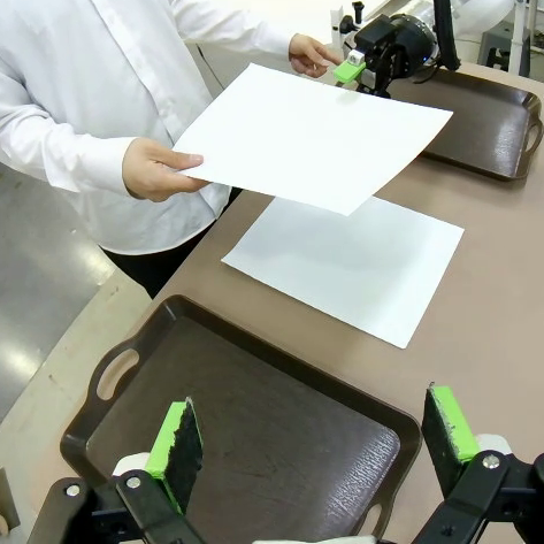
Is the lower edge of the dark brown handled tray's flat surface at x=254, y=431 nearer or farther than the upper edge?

Nearer

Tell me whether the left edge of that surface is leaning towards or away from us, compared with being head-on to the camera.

Away

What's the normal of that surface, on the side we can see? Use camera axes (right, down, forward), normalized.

x=-0.20, y=-0.56, z=-0.80

